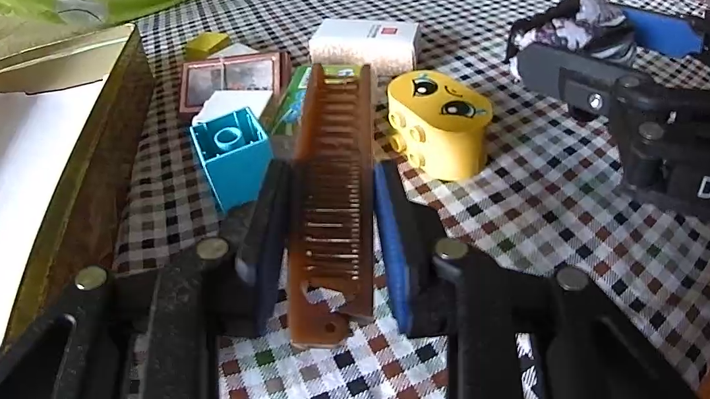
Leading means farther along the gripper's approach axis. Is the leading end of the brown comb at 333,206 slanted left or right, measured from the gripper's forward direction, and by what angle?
1° right.
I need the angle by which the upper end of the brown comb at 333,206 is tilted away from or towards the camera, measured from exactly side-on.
26° away.
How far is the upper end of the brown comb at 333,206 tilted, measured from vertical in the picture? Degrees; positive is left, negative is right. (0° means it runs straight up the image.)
0
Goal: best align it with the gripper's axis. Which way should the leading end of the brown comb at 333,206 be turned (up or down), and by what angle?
Turn it 33° down.
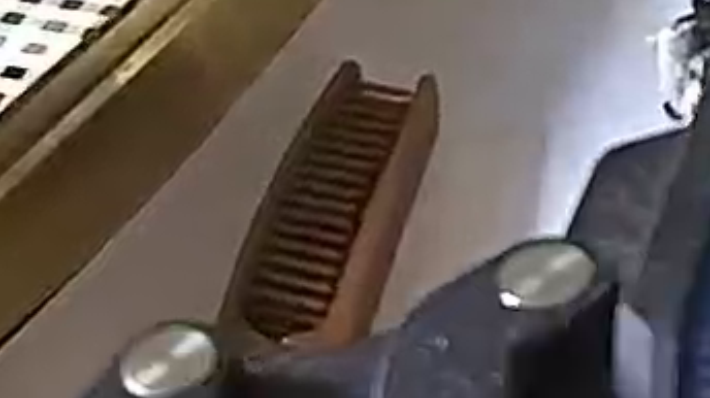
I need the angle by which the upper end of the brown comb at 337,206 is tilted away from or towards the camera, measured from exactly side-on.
48° away.
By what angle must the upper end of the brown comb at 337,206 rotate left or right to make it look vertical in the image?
Turn it 22° left.
